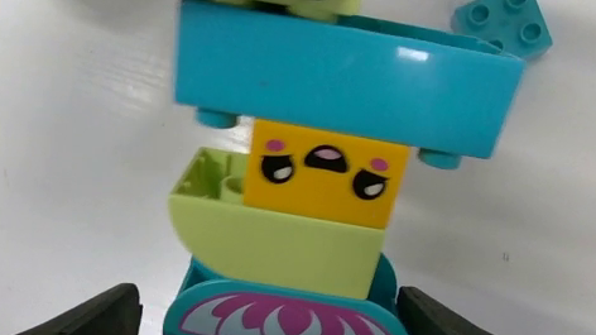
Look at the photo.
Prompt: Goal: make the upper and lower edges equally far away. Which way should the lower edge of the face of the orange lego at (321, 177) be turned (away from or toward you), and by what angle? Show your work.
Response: Normal (right, down, forward): [-0.11, 0.46, -0.88]
Result: turn it 28 degrees toward me

